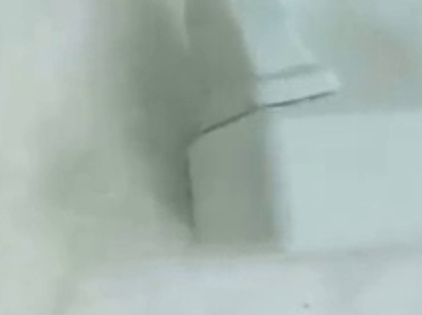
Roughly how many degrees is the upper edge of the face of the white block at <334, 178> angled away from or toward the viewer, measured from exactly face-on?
Away by 1 degree.
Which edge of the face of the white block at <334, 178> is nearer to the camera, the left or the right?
Left.
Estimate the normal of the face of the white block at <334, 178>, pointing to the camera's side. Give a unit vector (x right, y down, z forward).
(0.45, -0.03, -0.89)
